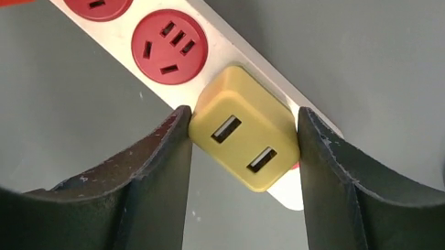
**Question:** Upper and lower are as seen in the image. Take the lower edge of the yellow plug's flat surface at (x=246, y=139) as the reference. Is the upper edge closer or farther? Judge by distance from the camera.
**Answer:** closer

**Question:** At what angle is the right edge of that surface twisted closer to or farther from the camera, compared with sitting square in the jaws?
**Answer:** farther from the camera by 1°

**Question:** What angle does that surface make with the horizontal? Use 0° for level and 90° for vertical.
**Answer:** 3°

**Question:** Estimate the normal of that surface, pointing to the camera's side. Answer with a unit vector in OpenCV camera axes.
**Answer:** [-0.06, 0.39, -0.92]

